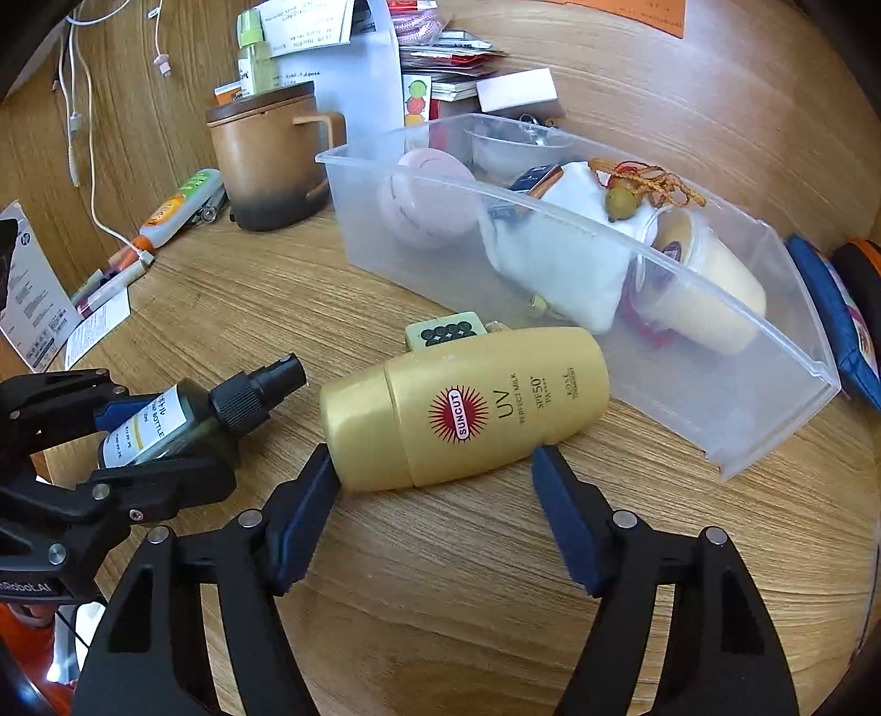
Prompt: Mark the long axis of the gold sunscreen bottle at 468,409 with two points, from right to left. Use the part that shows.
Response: 606,366 and 328,446

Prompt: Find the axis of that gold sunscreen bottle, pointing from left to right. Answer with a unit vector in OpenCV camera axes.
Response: [0.96, -0.24, 0.15]

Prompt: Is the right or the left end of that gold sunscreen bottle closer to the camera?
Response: Left.

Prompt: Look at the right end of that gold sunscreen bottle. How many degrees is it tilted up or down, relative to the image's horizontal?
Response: 16° up.

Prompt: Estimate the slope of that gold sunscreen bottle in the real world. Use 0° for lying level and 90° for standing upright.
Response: 3°.

